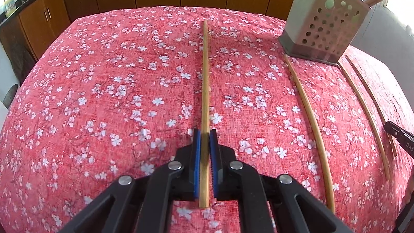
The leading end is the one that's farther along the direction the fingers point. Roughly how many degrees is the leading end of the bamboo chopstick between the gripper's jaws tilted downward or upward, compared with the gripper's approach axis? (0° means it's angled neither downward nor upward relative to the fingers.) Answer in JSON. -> {"direction": "up", "degrees": 36}
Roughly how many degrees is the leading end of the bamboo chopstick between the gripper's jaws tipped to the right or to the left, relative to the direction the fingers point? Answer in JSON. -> {"direction": "right", "degrees": 1}
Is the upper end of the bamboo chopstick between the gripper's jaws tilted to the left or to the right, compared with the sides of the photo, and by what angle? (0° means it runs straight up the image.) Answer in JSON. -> {"direction": "none", "degrees": 0}
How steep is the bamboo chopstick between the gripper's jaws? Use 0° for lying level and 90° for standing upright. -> 0°
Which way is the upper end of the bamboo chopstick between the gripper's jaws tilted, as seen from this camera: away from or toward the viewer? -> Away
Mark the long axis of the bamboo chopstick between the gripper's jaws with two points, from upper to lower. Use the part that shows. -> (205,19) and (204,207)
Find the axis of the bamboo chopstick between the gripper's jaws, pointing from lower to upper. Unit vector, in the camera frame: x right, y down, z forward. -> x=0.00, y=-0.86, z=0.52
